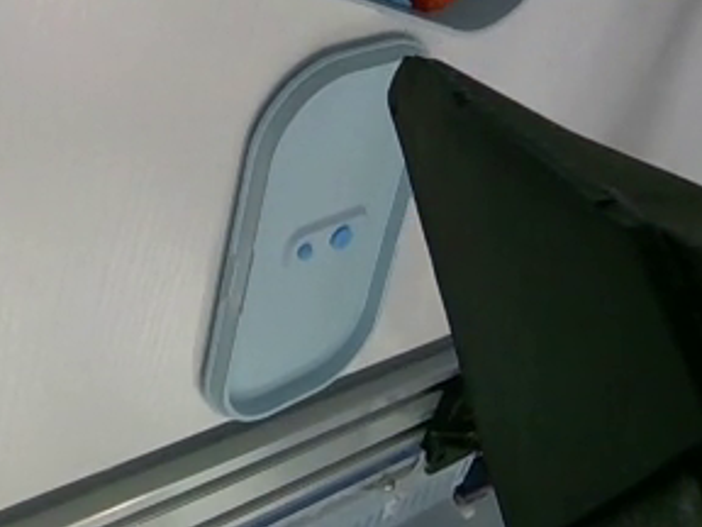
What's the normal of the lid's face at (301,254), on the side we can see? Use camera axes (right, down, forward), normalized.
(0.67, 0.58, -0.45)
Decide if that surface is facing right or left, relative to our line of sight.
right
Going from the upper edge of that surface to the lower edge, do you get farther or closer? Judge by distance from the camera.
farther
